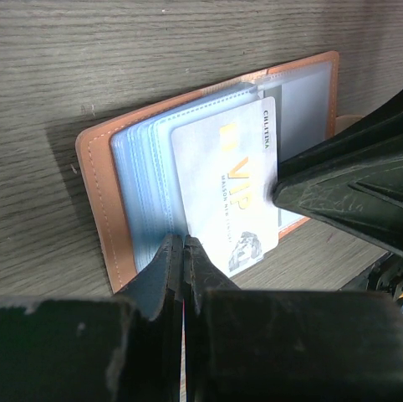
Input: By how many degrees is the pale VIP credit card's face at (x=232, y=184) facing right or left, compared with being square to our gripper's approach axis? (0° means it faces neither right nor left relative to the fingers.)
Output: right by 33 degrees
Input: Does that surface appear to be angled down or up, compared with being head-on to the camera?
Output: down
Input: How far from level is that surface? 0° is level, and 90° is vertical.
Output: 5 degrees
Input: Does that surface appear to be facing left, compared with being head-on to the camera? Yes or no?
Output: no
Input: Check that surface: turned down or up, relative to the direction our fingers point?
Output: up
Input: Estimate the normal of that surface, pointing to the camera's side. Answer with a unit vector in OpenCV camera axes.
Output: (0.54, 0.35, -0.76)
